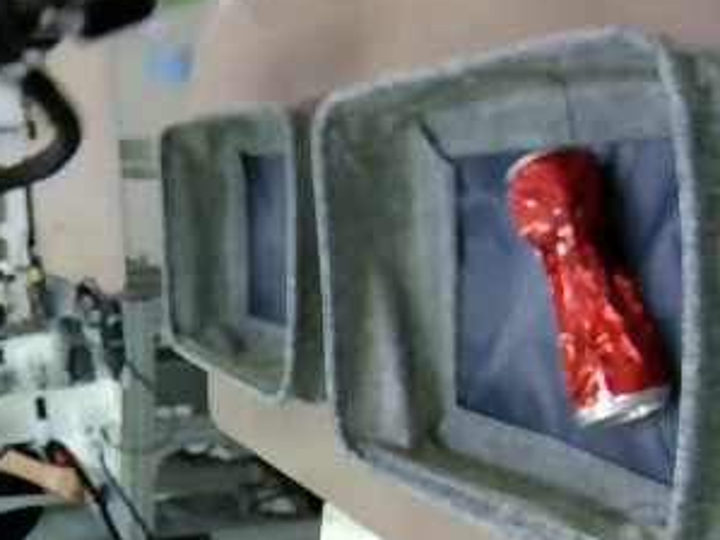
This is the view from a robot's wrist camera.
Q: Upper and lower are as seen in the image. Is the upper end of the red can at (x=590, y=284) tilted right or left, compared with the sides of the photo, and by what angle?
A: left by 17 deg
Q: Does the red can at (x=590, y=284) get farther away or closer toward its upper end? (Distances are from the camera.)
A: farther away
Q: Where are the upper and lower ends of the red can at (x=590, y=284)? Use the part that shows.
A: (x=543, y=149) and (x=626, y=423)
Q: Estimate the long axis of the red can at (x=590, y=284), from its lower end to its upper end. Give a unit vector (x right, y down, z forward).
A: x=-0.24, y=-0.92, z=0.32
